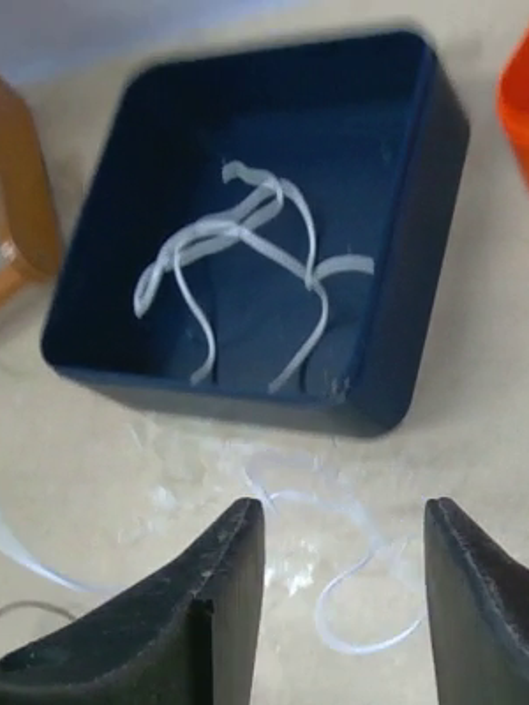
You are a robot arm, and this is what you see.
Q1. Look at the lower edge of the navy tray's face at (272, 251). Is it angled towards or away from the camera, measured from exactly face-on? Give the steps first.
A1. Normal (right, down, forward): (-0.51, -0.36, -0.78)
Result: towards

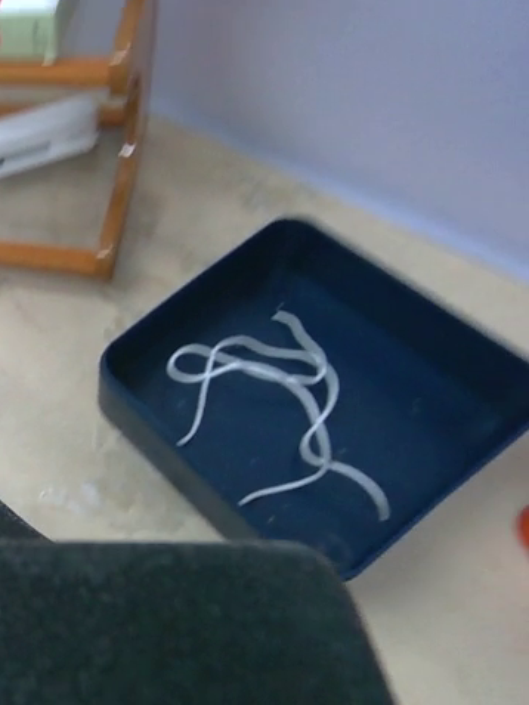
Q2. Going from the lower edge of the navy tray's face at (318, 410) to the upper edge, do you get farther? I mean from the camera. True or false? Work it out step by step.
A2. Normal (right, down, forward): (0.21, -0.48, -0.85)
Result: true

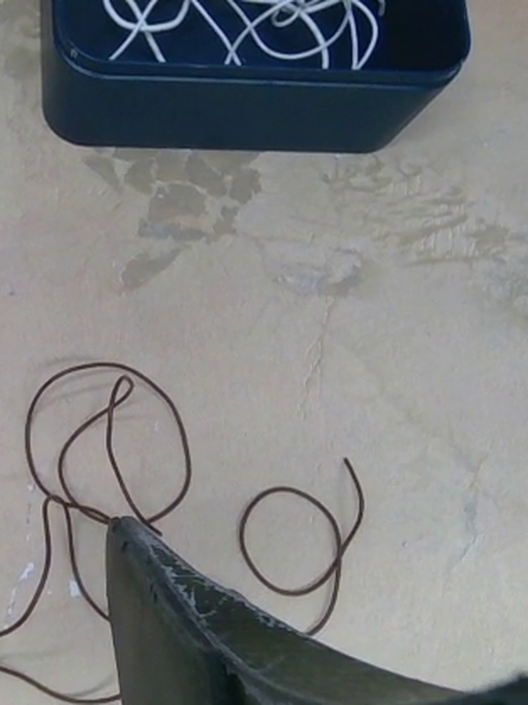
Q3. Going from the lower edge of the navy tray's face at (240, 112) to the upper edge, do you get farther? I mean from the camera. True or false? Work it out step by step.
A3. Normal (right, down, forward): (0.08, 0.96, -0.25)
Result: false

